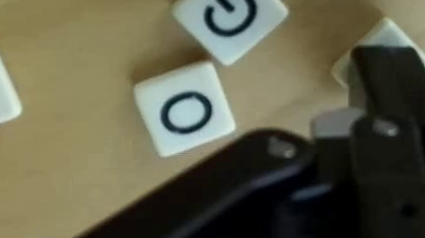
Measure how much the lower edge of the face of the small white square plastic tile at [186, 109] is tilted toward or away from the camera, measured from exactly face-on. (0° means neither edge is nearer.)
away by 30°

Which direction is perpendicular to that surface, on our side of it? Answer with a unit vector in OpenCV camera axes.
[0.18, 0.51, -0.84]

